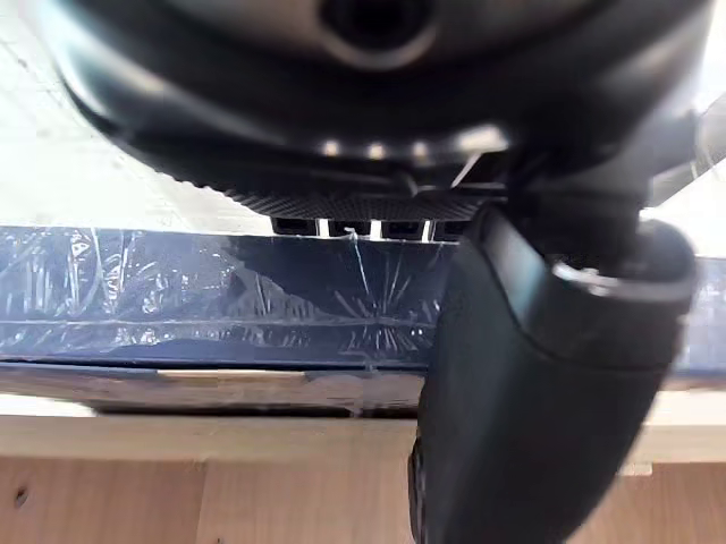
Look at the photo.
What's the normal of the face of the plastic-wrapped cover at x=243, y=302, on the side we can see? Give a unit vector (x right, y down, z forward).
(-0.07, -0.46, -0.88)

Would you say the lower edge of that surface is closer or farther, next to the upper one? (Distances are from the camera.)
Closer

